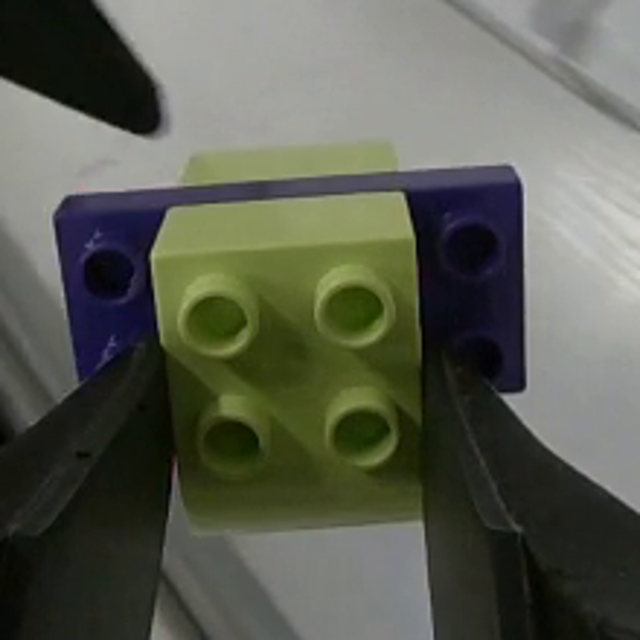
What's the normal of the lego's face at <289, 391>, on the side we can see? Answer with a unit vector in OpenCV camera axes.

(0.00, 0.40, -0.92)

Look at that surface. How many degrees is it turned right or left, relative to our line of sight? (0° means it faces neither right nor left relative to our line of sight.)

Left by 1 degree

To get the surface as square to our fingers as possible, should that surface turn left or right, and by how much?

Turn it left by 2 degrees

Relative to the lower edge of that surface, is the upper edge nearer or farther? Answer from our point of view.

Nearer

